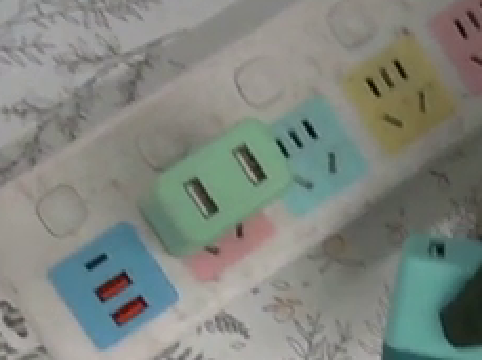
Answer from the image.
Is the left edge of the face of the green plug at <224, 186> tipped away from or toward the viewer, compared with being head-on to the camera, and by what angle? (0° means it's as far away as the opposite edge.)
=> Toward by 11°.
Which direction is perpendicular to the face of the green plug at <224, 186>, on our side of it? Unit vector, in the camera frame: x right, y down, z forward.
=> x=0.21, y=-0.14, z=-0.97
